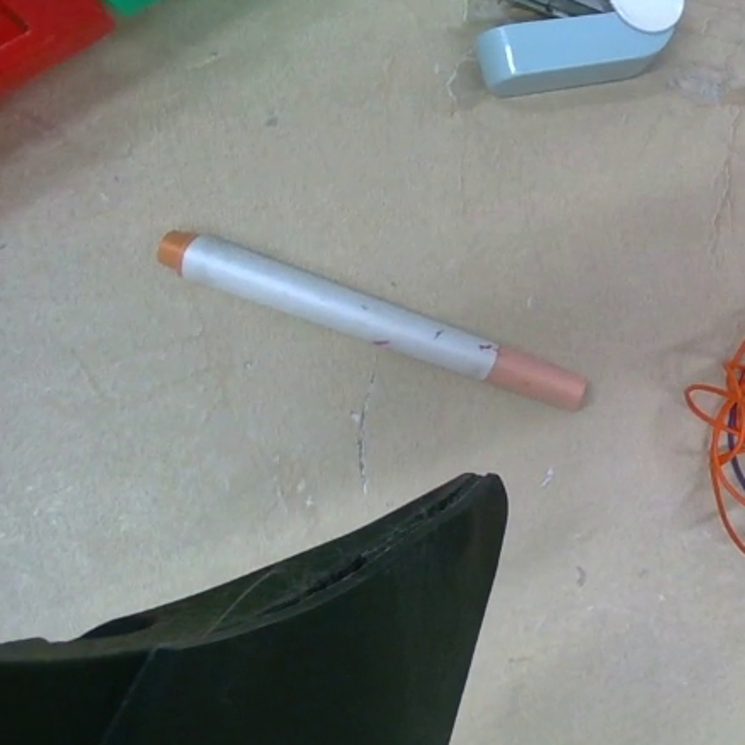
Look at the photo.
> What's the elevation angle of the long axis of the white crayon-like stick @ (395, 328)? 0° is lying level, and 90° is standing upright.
2°
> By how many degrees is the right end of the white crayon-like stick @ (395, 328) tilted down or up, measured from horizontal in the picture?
20° down
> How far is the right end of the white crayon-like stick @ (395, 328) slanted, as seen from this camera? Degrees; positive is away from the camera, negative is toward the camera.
-4
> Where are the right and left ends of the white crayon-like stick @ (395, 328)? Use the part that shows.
(585, 395) and (159, 244)
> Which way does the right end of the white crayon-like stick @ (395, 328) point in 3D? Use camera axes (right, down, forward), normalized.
(0.94, 0.34, -0.06)
